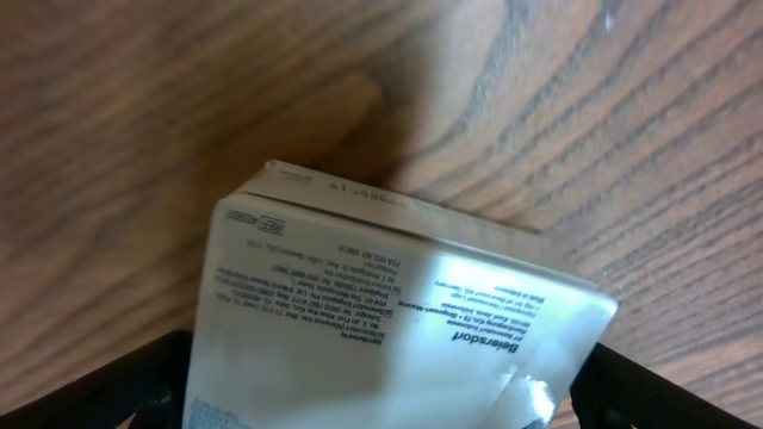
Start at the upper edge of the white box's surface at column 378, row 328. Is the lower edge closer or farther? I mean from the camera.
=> Farther
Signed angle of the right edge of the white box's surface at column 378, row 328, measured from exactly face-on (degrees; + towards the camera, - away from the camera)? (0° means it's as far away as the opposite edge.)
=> 0
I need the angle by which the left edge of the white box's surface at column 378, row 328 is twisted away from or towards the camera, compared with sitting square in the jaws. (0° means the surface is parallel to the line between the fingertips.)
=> Towards by 1 degree
